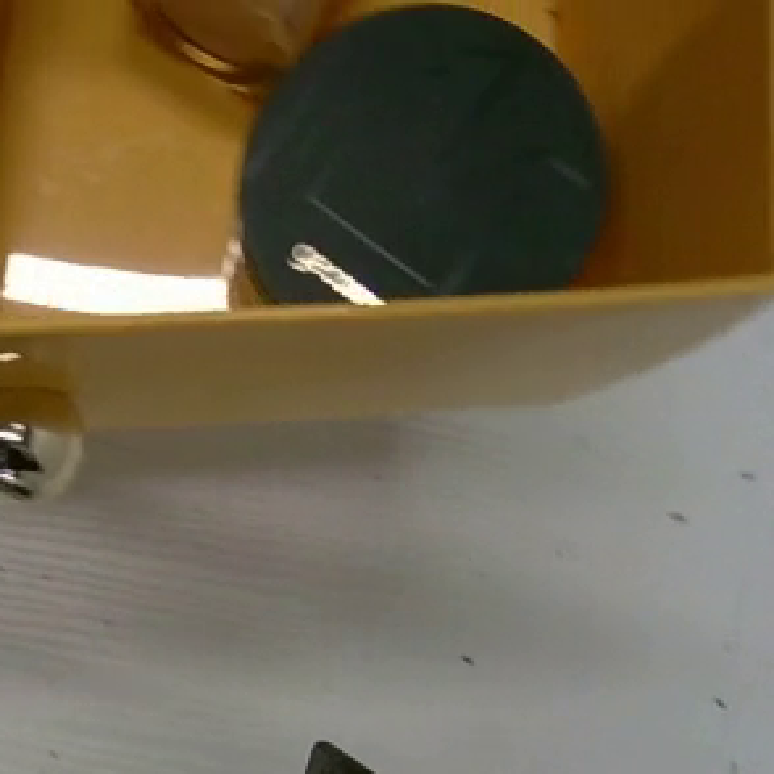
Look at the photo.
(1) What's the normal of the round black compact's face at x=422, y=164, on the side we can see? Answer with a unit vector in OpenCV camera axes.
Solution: x=0.15, y=-0.20, z=-0.97
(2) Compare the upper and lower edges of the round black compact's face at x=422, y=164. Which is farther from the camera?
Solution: Upper.
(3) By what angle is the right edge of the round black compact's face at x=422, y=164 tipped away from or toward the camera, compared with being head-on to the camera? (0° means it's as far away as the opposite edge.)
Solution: Away by 10°.
